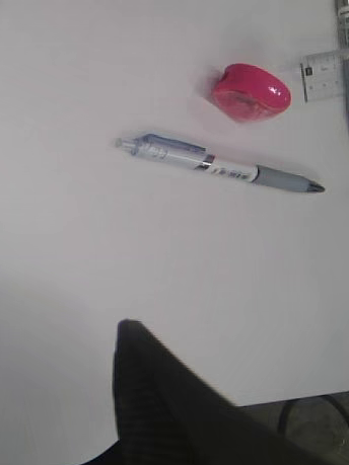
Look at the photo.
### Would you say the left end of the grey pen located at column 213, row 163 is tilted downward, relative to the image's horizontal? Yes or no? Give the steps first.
Ends: left column 117, row 138; right column 323, row 192
Result: No.

